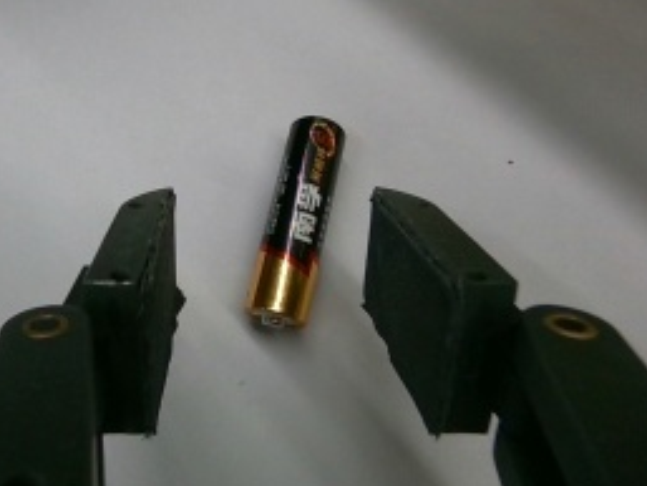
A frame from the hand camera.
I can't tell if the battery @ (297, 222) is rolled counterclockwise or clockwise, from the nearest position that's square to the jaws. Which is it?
Clockwise.
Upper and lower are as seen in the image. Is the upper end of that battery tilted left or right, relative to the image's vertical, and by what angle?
Right by 13 deg.
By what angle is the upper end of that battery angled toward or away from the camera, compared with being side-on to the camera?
Away from the camera by 20 deg.
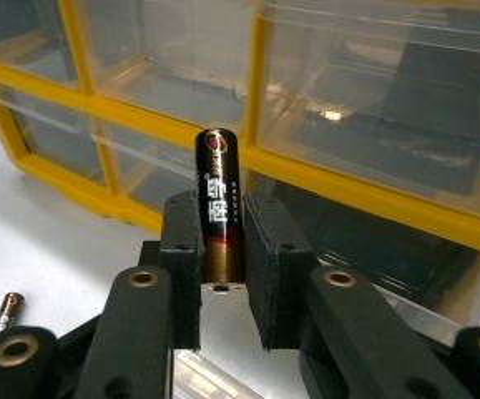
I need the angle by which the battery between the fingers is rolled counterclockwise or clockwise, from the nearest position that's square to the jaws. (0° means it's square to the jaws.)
Counterclockwise by 3 deg.
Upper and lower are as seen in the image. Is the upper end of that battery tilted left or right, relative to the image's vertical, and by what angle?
Left by 4 deg.
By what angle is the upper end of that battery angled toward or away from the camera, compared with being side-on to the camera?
Away from the camera by 23 deg.
